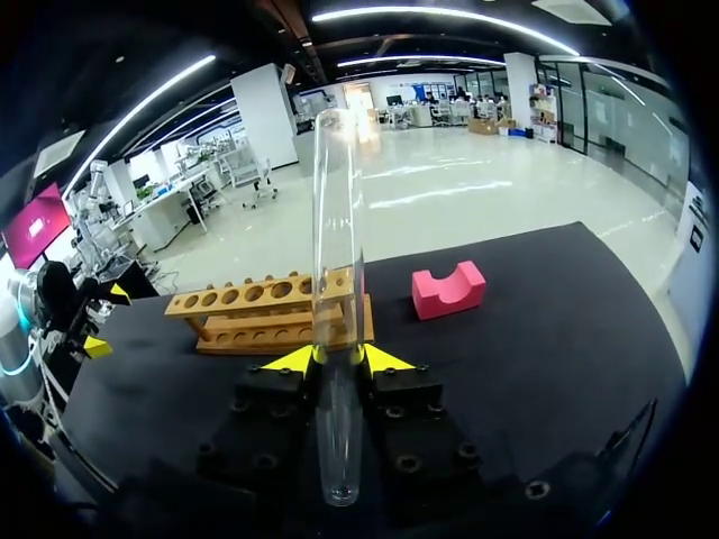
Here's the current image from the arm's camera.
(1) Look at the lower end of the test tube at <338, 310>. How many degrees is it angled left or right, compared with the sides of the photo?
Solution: 0 degrees
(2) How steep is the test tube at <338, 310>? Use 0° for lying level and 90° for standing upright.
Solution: 47 degrees
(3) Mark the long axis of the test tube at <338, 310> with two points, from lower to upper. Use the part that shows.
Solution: <341, 505> and <339, 109>
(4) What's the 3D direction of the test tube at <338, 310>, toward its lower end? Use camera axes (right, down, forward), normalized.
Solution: [0.01, 1.00, -0.06]
